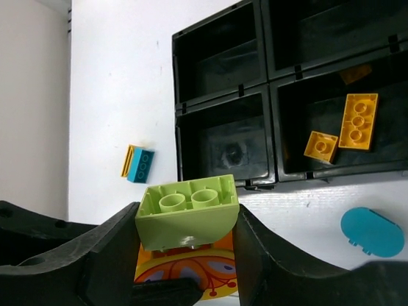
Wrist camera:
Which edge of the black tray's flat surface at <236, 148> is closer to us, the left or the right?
right

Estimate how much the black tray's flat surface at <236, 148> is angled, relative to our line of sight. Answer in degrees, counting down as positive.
-9

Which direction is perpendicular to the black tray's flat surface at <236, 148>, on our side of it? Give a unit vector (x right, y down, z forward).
[-0.54, -0.12, -0.83]

